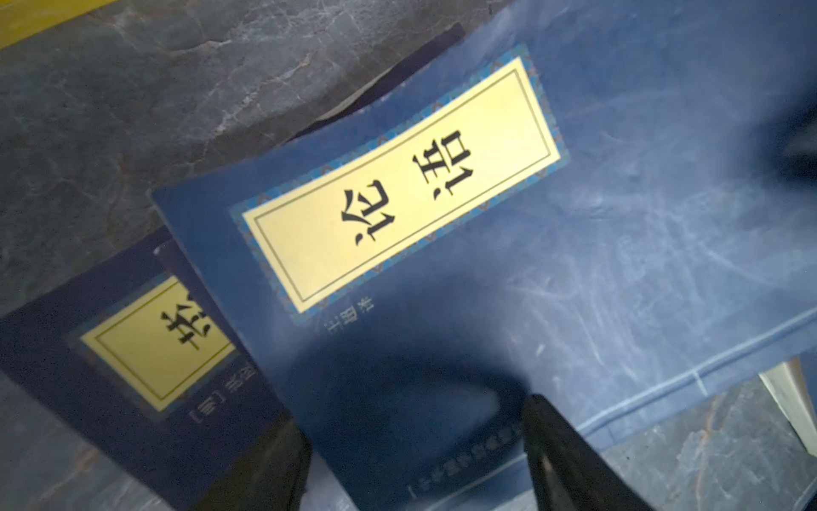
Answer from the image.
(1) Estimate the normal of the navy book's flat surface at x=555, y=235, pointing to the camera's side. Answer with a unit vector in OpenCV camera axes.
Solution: [0.00, 0.10, -0.99]
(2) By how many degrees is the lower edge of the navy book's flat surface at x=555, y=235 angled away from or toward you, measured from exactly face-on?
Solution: Away by 3°
